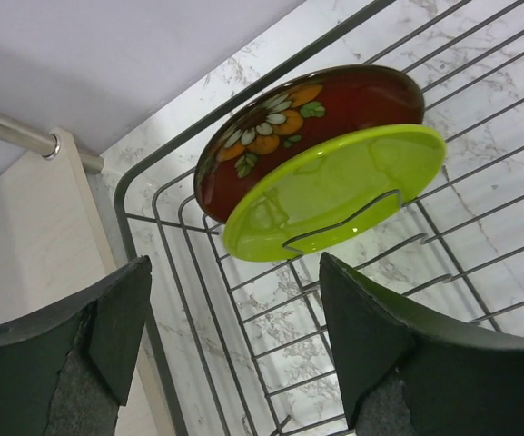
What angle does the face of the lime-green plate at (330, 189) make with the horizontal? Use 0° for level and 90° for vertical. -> 79 degrees
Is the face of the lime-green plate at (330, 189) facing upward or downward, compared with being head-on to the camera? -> downward
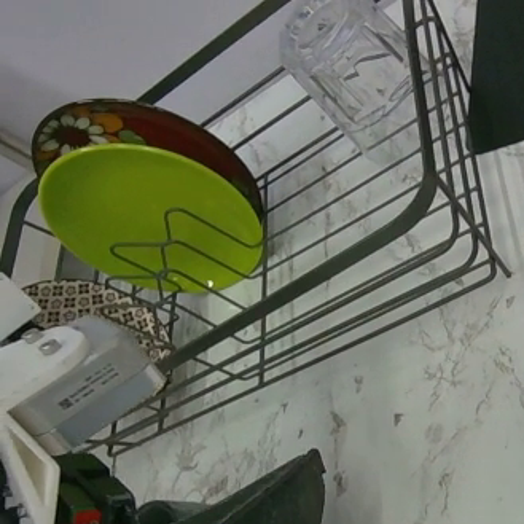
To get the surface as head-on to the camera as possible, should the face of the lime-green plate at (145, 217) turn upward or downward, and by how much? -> turn it upward by 42 degrees
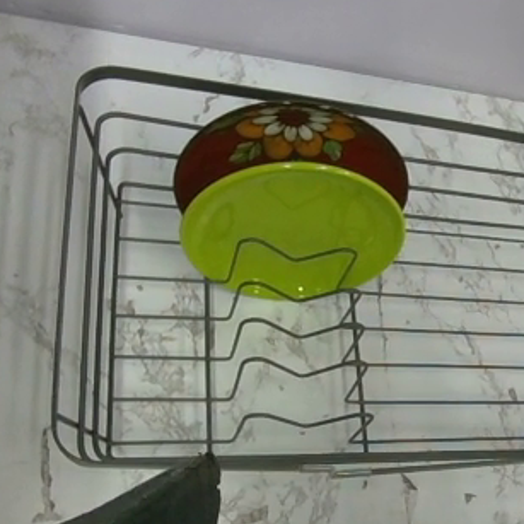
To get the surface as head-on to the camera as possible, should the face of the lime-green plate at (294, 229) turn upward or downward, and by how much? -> turn it upward by 49 degrees
